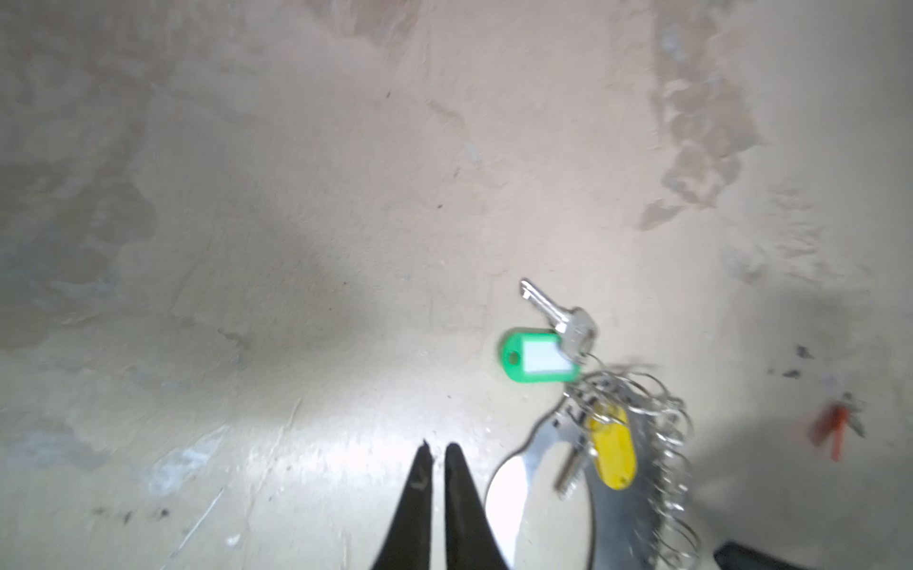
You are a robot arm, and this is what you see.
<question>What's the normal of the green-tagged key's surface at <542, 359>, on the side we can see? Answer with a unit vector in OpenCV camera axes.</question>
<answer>[0.44, 0.00, -0.90]</answer>
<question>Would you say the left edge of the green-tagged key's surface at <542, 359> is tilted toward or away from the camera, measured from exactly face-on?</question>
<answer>Toward.</answer>
